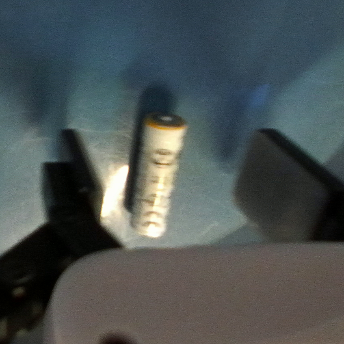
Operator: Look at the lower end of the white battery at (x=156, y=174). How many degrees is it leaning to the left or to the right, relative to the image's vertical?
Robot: 10 deg left
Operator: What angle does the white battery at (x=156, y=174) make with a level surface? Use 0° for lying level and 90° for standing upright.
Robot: 4 deg
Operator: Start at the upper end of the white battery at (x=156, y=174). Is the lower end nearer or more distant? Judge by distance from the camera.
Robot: more distant
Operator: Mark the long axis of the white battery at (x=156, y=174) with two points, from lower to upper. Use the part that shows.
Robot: (x=145, y=235) and (x=167, y=113)
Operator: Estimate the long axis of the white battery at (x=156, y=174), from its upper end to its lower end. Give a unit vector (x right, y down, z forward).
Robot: x=-0.17, y=0.83, z=0.53
